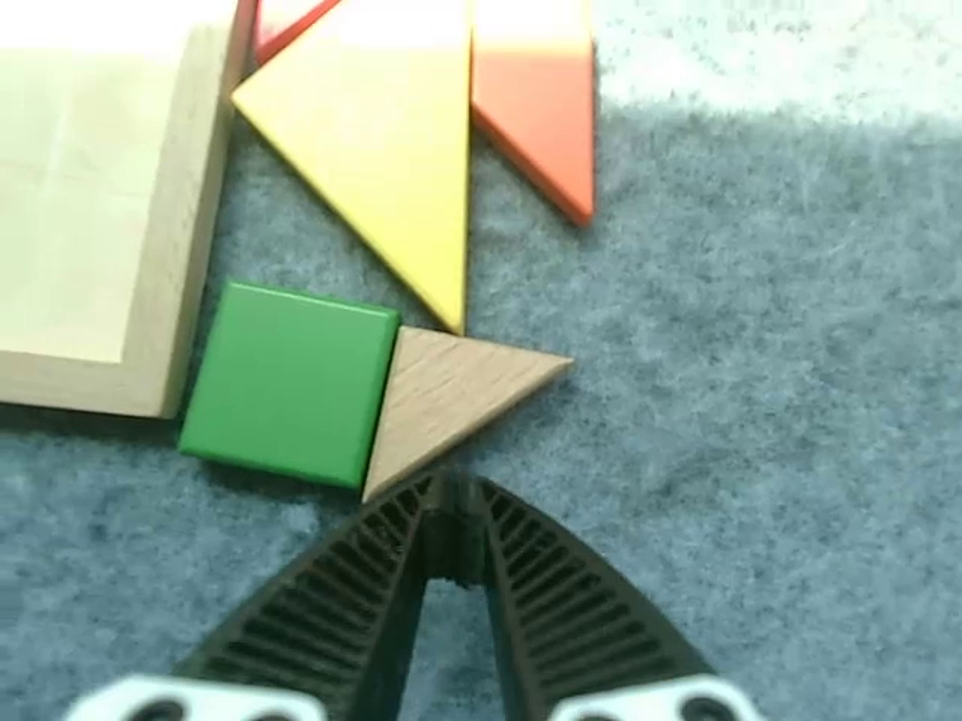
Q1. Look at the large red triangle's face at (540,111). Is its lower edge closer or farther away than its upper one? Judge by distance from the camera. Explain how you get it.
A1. Normal (right, down, forward): (0.02, -0.19, -0.98)
Result: Closer

